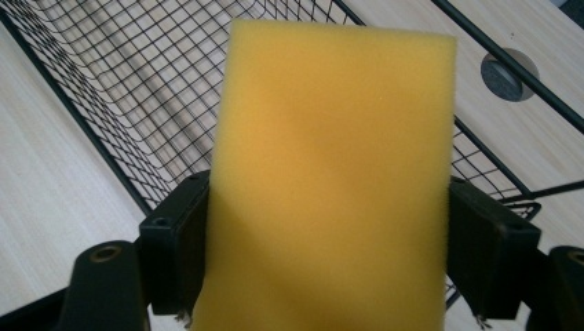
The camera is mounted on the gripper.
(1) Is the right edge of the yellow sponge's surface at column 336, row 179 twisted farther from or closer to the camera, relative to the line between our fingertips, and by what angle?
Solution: Closer by 1°.
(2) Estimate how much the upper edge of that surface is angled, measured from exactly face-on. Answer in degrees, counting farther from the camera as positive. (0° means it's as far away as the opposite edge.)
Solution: 0
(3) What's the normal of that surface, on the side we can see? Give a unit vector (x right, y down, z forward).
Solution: (-0.02, -0.05, -1.00)
